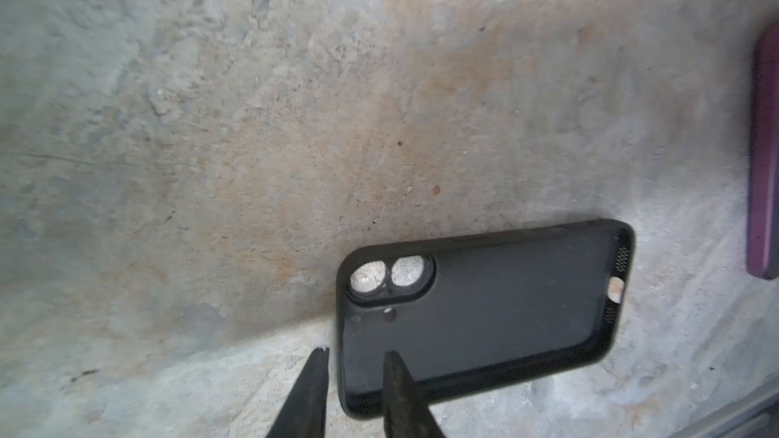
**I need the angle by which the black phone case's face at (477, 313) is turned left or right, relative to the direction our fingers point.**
right by 13°

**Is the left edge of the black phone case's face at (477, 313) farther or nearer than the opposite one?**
nearer

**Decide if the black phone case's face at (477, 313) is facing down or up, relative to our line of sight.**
down

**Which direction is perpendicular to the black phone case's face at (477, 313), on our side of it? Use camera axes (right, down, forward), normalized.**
[0.34, 0.26, -0.90]

